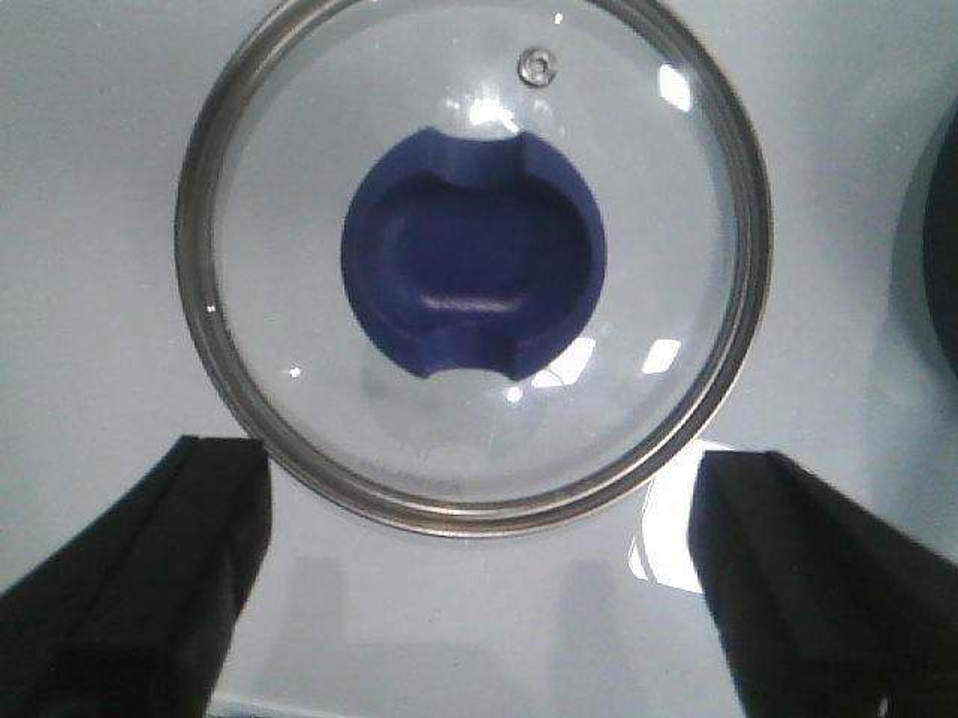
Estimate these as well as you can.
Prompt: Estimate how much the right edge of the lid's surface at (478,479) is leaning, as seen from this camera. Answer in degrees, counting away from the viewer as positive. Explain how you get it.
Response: Normal (right, down, forward): [-0.01, 0.19, -0.98]
Result: -1

